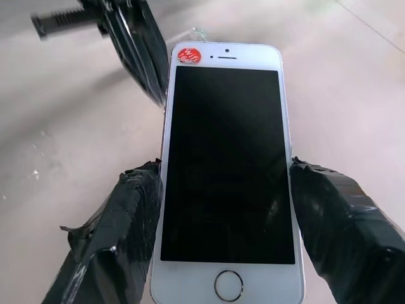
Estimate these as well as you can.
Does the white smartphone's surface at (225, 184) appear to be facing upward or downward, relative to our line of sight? Up
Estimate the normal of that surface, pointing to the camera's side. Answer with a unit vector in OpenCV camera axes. x=0.03, y=-0.36, z=-0.93
